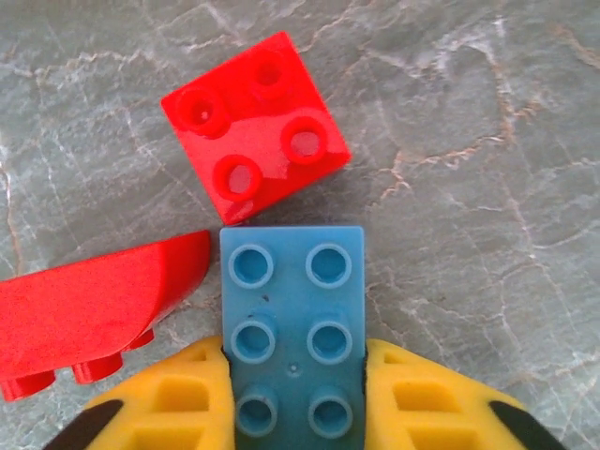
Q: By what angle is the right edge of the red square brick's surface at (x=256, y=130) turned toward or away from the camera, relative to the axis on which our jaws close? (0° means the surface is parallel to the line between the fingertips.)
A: 3 deg toward the camera.
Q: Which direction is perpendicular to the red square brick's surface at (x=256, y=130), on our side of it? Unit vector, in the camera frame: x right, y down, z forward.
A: [-0.06, 0.07, -1.00]
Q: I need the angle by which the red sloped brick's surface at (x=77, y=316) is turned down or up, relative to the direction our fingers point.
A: 24 deg up.
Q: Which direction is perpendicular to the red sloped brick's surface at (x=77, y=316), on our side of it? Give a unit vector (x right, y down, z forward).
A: [-0.04, 0.04, -1.00]
